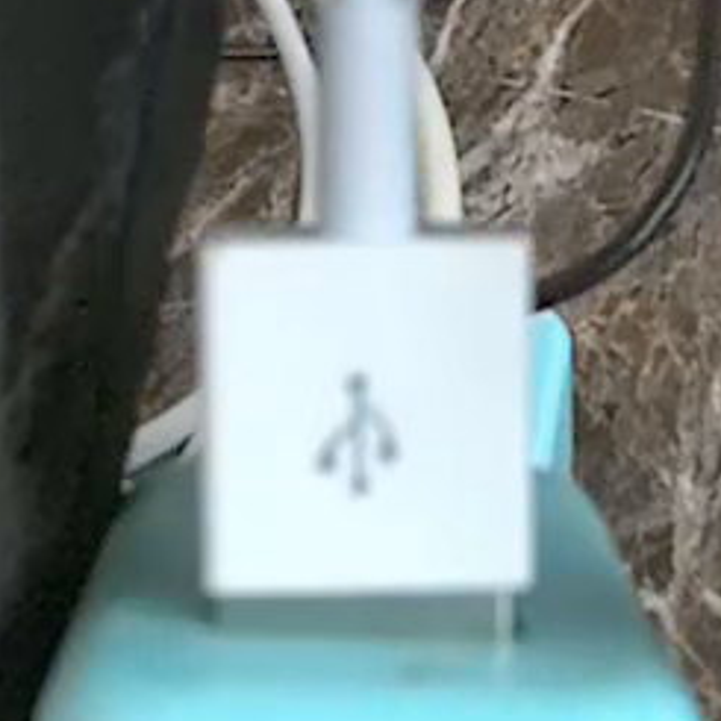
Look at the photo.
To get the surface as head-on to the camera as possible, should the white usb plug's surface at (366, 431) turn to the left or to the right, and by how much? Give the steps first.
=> Normal (right, down, forward): x=0.06, y=0.10, z=-0.99
Result: Turn it left by 3 degrees.
